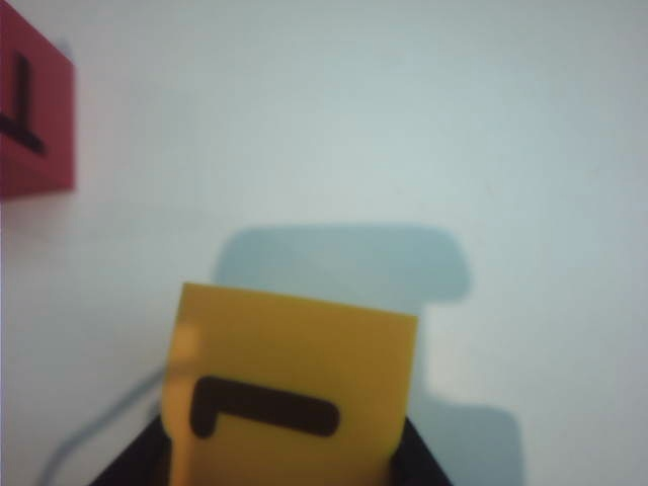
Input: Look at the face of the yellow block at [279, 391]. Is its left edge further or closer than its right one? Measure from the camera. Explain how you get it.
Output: Normal (right, down, forward): (-0.14, -0.24, -0.96)
Result: Further.
